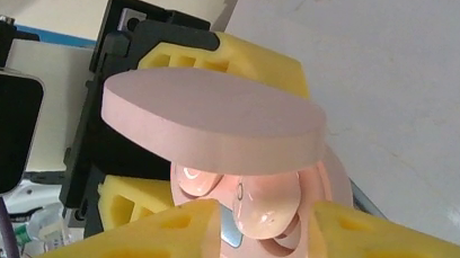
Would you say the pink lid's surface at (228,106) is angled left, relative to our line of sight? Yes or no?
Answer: no
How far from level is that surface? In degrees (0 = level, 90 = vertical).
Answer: 78°
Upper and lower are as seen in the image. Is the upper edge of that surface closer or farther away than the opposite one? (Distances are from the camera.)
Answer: farther away
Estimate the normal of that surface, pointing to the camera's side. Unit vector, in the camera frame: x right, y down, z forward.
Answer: x=0.10, y=-0.92, z=-0.38
